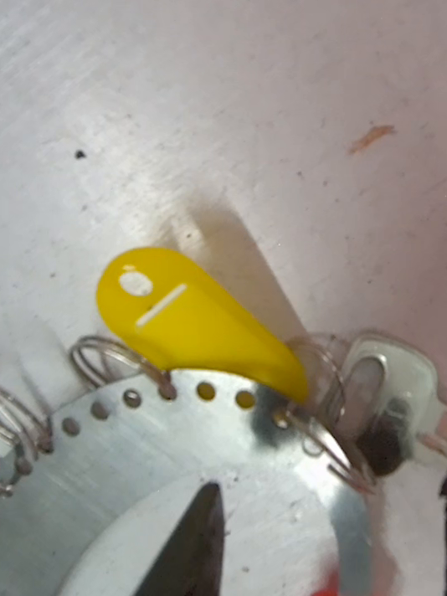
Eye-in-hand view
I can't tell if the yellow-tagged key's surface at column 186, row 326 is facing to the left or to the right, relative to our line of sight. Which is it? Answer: Left.
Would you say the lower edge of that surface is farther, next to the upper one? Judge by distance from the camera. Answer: Yes.
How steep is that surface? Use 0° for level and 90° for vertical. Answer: 7°.
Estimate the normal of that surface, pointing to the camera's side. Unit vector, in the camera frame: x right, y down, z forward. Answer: x=-0.19, y=0.44, z=-0.88
